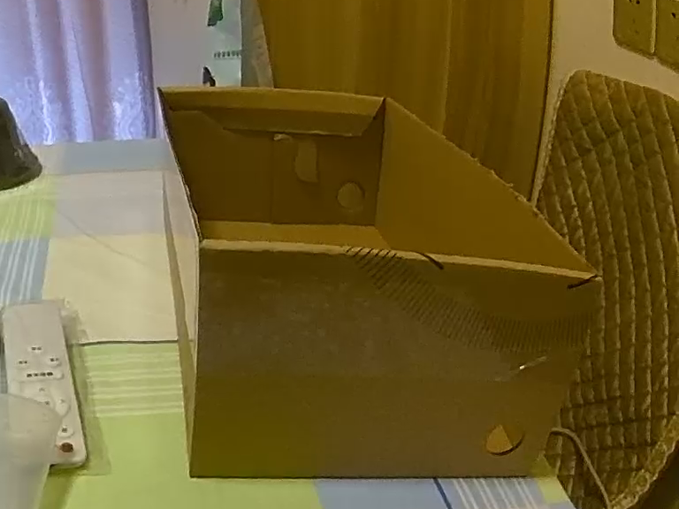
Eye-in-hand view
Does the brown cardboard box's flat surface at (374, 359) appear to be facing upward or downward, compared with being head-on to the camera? downward
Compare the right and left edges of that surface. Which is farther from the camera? the right edge
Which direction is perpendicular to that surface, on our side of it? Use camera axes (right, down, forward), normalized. x=0.26, y=0.43, z=-0.87
